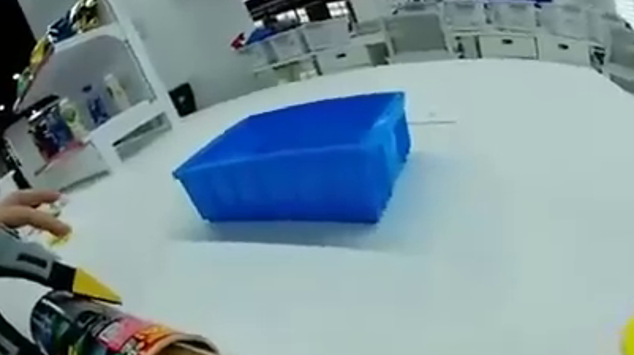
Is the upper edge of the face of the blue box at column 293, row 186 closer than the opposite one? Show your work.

Normal (right, down, forward): [-0.35, 0.57, -0.75]
Result: yes

